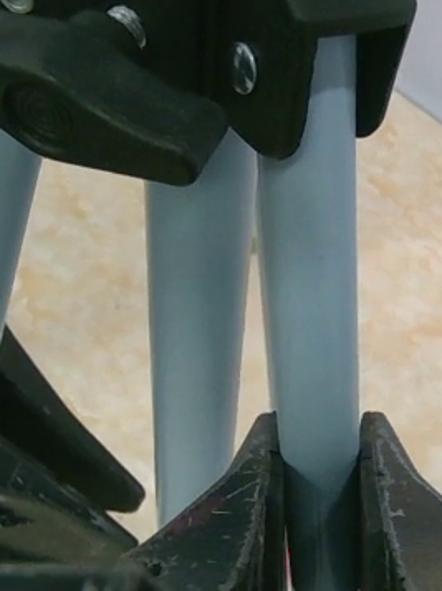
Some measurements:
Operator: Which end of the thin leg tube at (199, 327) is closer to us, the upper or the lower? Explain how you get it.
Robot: Ends: upper (215, 130); lower (182, 524)
Axis, lower to upper (right, down, forward): [0.09, -0.91, -0.40]
Result: Upper
